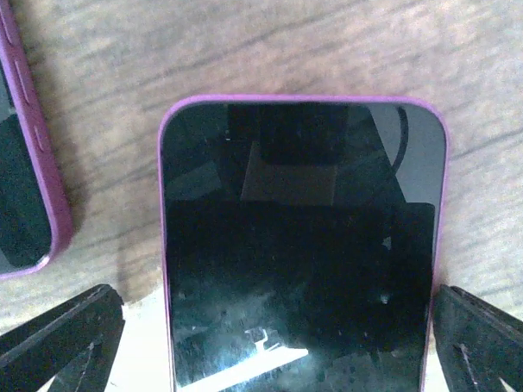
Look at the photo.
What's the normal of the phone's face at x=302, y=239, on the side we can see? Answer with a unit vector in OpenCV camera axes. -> (-0.04, 0.19, -0.98)
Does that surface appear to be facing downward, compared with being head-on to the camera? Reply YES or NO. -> YES
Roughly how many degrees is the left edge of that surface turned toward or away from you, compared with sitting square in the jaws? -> 0 degrees
